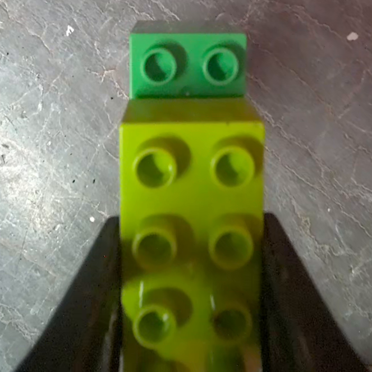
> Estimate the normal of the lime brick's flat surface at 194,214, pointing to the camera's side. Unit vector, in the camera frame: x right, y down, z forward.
[0.06, 0.40, -0.91]
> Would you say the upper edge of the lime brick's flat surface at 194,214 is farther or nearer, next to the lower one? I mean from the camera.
nearer
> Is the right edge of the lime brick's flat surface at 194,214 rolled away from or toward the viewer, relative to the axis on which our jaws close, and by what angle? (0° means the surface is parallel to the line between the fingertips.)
4 degrees away
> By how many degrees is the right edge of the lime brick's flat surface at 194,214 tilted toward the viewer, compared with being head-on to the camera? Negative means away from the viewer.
-5
